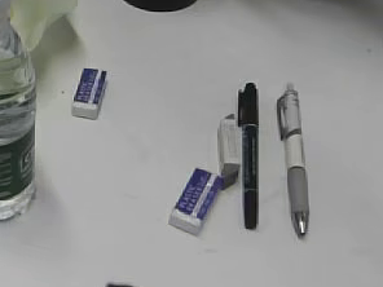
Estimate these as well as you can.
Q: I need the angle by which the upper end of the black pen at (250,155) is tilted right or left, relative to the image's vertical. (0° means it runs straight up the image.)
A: Left by 2°
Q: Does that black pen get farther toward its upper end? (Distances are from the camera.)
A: Yes
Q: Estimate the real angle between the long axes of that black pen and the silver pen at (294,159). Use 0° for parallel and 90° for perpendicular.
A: 3°
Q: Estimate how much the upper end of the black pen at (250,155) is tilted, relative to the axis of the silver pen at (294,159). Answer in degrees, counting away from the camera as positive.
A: -2
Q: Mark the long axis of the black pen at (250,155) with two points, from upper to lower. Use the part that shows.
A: (247,83) and (252,228)
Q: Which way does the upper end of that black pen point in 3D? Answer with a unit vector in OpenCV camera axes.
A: x=0.03, y=-0.73, z=0.68
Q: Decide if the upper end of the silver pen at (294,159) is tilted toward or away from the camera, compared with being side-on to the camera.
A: Away
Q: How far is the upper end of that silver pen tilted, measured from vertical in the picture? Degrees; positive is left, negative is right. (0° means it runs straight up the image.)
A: 6
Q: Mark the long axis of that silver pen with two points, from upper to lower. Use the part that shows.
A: (286,83) and (303,235)
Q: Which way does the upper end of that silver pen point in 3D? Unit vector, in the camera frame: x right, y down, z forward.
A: x=0.02, y=-0.70, z=0.71
